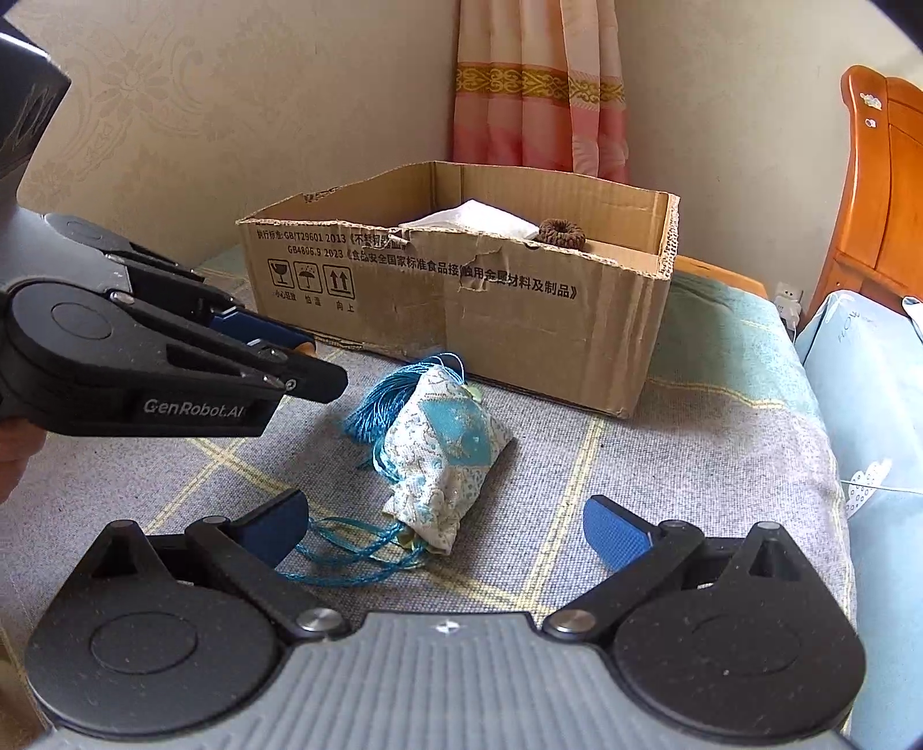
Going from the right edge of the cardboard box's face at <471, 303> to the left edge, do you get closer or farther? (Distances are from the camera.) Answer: farther
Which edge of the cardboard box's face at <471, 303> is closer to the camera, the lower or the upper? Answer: upper
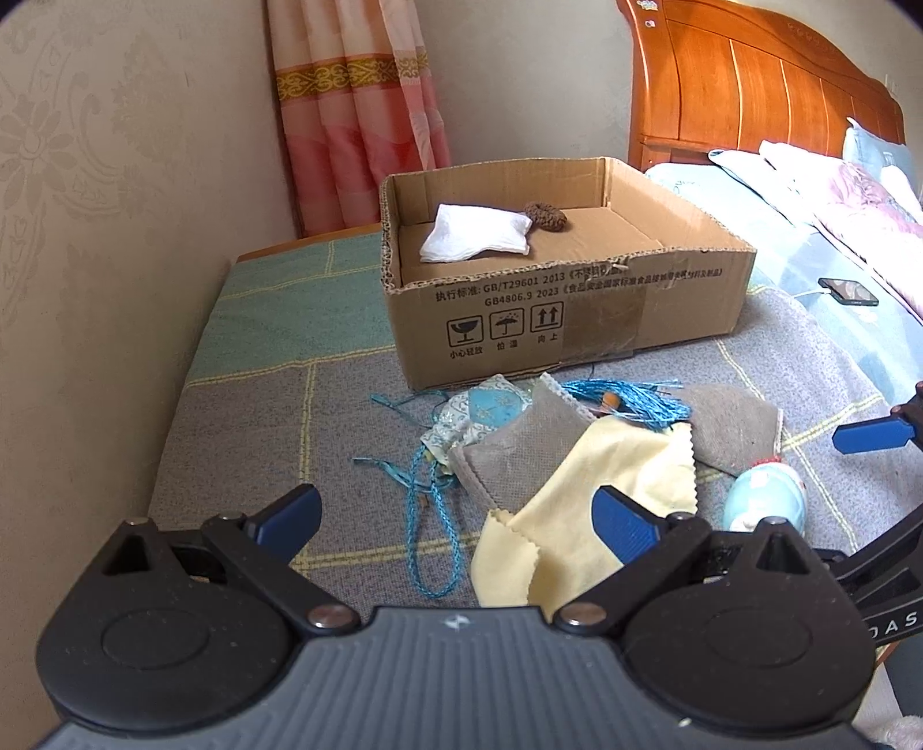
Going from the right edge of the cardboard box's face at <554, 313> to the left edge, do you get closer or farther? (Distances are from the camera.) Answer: closer
